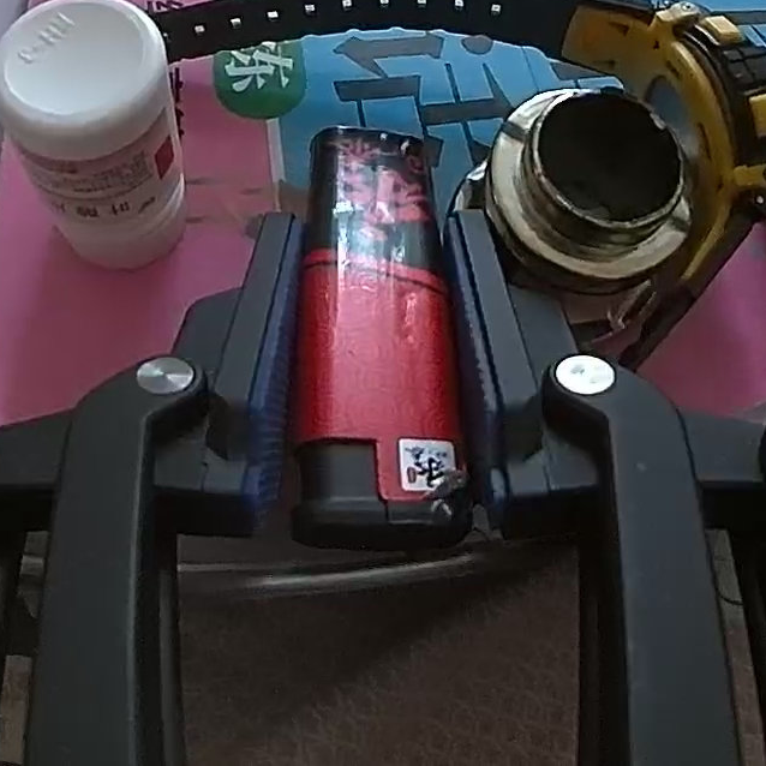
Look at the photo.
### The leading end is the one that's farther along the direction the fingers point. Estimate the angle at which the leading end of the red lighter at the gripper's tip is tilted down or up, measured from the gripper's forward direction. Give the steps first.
Ends: upper (369,128); lower (379,550)
Axis, lower to upper (right, down, forward): [-0.03, -0.91, 0.42]
Fingers: [-0.01, -0.66, 0.75]
Result: 24° up

